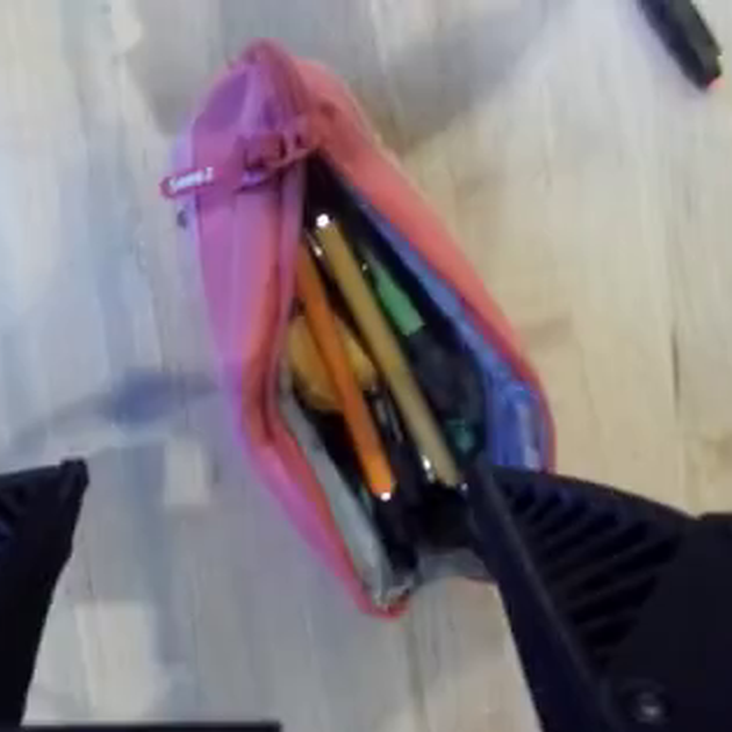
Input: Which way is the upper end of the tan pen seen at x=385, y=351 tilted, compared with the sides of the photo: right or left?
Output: Left
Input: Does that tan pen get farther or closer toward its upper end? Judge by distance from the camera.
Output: Closer
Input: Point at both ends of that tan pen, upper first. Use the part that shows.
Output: x=318, y=215 and x=453, y=488
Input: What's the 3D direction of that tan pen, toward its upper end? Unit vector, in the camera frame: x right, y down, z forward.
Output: x=-0.44, y=-0.88, z=-0.17
